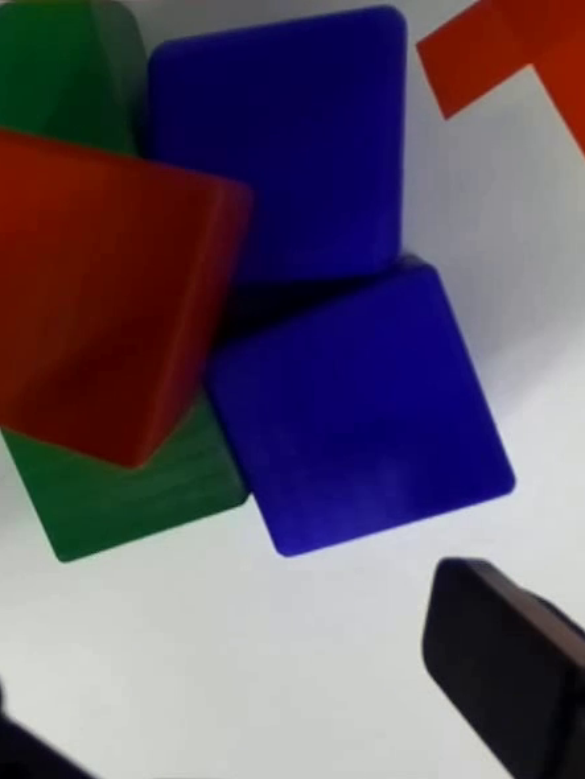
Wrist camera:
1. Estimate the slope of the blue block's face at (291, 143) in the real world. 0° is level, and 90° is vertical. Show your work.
Normal (right, down, forward): [-0.07, 0.17, -0.98]
Up: [-0.08, 0.17, -0.98]
Result: 1°
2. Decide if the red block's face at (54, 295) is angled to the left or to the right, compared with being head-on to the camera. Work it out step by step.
Normal (right, down, forward): [-0.08, 0.18, -0.98]
Result: left
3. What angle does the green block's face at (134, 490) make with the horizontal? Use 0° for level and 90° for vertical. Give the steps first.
Normal (right, down, forward): [-0.04, 0.19, -0.98]
Up: [-0.08, 0.17, -0.98]
Result: 2°
